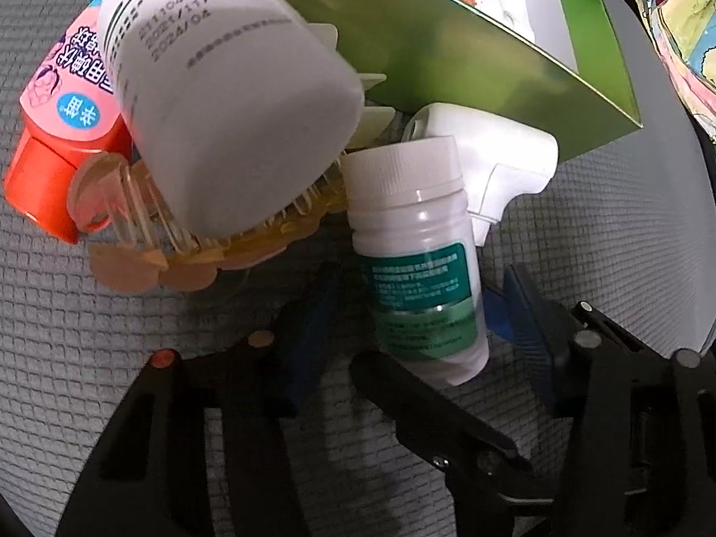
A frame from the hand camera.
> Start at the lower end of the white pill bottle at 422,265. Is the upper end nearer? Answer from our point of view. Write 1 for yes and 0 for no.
1
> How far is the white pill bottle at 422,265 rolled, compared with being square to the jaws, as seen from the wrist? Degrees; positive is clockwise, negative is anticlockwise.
-10
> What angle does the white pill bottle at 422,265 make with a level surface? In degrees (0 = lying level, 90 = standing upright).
16 degrees
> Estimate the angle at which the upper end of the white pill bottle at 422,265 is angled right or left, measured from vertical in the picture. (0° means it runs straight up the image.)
Left by 11 degrees
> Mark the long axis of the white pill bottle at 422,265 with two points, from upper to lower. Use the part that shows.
400,143 and 446,386
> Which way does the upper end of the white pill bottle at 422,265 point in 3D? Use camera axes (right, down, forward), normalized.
[-0.21, -0.93, -0.31]
